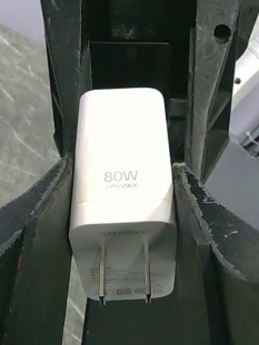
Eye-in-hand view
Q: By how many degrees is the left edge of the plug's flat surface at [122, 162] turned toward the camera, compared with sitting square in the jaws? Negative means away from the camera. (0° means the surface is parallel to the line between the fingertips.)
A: 0
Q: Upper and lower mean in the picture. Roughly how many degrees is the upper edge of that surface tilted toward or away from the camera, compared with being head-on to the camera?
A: 39° away
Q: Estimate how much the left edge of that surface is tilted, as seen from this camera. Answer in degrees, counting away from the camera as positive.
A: 3
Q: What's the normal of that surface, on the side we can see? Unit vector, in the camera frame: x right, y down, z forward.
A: [-0.03, -0.60, -0.80]
